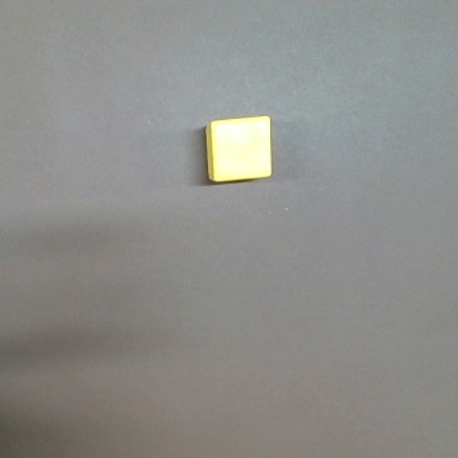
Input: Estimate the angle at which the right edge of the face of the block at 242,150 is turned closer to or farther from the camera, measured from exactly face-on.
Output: 8° farther
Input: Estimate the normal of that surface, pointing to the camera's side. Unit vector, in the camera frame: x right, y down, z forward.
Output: (0.12, 0.21, -0.97)
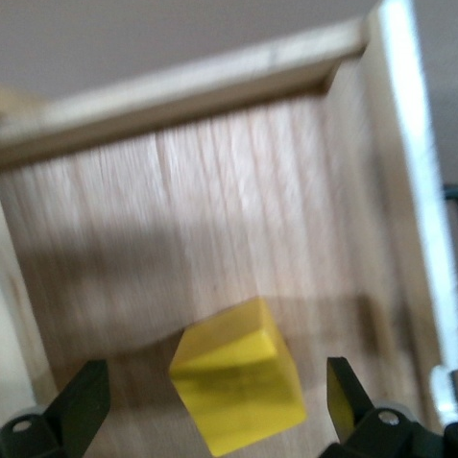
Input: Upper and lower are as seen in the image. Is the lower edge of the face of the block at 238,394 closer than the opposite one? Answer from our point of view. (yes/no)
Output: no
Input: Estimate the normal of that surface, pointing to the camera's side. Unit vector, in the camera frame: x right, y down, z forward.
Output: (-0.09, 0.17, -0.98)
